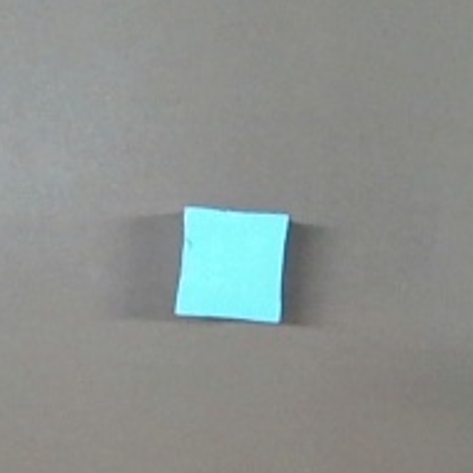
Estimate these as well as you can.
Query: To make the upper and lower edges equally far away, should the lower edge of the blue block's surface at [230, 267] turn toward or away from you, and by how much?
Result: turn it toward me by 4°
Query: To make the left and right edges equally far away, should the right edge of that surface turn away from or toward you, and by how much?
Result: turn it toward me by 6°
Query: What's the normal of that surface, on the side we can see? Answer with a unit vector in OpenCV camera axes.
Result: (0.11, 0.03, -0.99)
